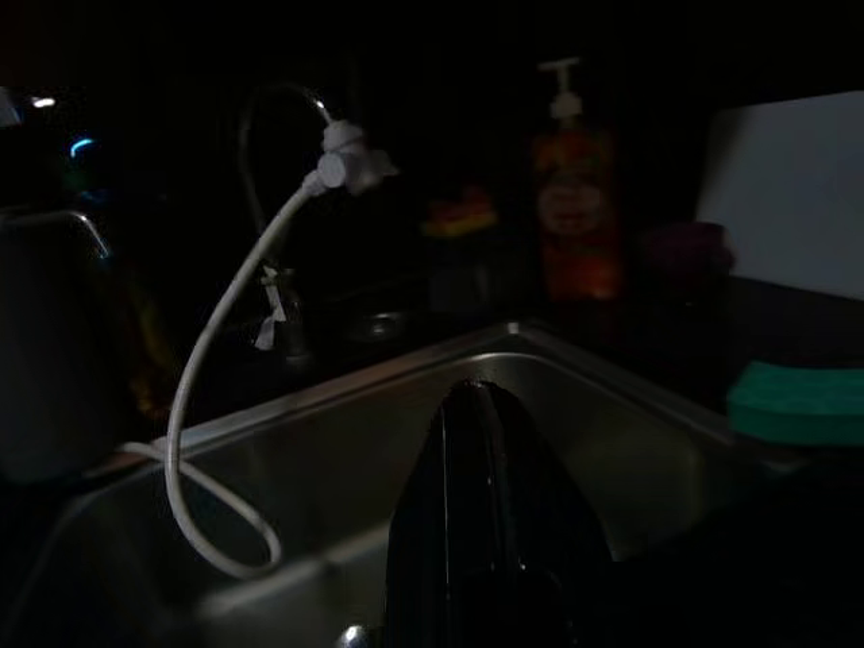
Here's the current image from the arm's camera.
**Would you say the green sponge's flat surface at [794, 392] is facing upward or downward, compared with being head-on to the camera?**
Upward

